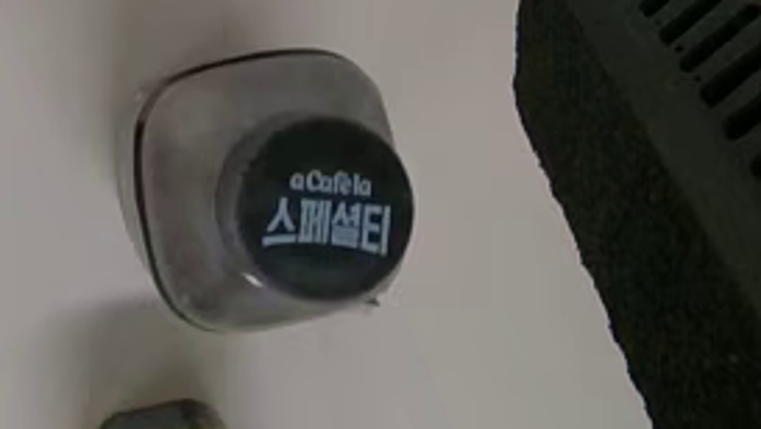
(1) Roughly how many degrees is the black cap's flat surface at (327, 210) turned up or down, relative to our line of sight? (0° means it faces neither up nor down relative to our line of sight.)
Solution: 6 deg down
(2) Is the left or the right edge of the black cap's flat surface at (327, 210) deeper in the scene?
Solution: the right edge
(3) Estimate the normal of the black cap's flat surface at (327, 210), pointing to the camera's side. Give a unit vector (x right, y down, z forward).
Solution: [0.31, 0.11, -0.94]
